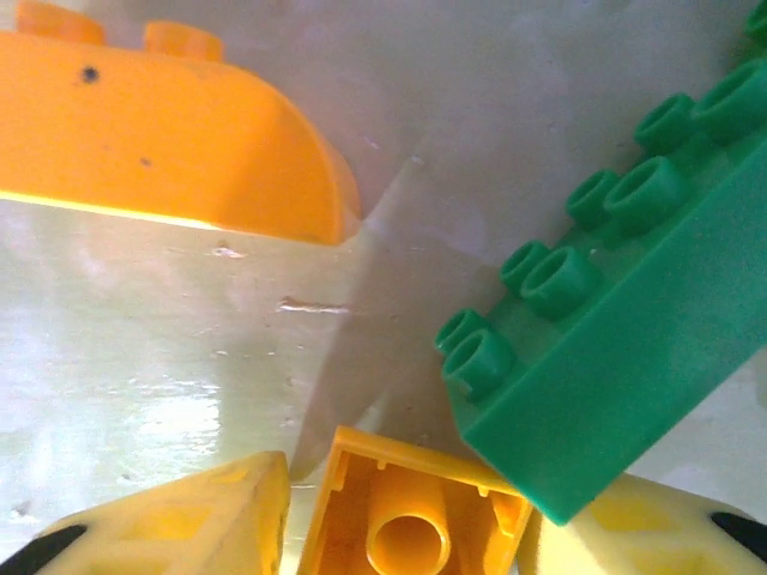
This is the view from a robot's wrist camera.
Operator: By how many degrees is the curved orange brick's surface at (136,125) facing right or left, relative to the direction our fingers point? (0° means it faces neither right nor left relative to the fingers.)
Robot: Left by 1 degree.
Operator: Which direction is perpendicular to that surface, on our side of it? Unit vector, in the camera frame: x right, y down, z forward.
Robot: (-0.03, 0.12, -0.99)
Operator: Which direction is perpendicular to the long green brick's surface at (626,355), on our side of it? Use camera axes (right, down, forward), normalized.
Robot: (-0.02, 0.16, -0.99)
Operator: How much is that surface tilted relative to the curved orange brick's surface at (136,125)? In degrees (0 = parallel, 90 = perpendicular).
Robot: 2 degrees.
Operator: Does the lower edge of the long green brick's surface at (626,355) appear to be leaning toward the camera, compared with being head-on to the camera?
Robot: No.
